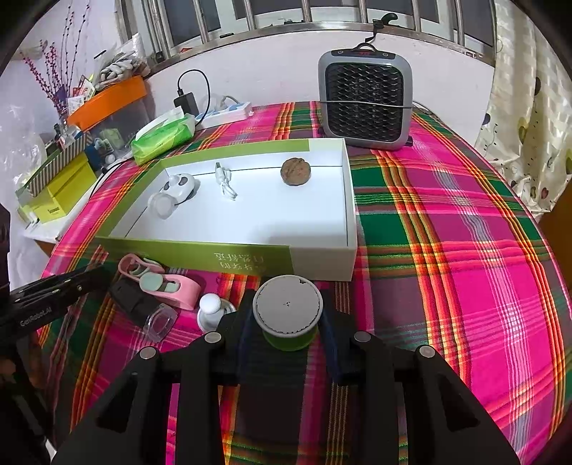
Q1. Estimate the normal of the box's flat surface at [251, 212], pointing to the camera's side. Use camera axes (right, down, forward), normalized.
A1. (-0.14, -0.66, -0.74)

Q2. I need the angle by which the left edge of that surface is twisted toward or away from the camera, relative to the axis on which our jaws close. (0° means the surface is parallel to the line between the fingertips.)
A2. Away by 8°.

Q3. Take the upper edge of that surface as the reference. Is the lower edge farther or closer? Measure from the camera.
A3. Closer.

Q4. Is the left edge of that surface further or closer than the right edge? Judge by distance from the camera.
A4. Further.

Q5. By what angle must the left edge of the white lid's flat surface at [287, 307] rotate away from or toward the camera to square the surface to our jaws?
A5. Turn it toward the camera by 7°.

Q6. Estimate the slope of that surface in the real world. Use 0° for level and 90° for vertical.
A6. 2°.

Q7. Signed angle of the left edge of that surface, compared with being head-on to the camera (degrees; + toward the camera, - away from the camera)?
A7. -6

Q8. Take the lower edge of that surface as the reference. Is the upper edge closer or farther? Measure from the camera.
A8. Farther.

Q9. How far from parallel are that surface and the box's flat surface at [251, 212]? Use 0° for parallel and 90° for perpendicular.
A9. 2°.

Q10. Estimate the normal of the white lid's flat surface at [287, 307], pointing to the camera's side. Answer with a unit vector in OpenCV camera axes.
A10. (-0.10, -0.68, -0.73)

